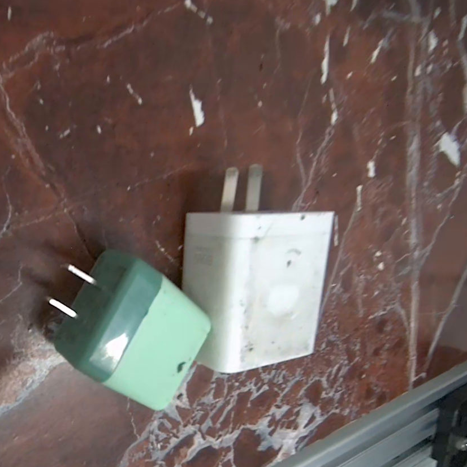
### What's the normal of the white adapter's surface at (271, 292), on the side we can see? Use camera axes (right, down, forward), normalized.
(0.69, 0.09, -0.72)

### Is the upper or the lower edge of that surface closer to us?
Upper

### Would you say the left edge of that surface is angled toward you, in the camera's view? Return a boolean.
True

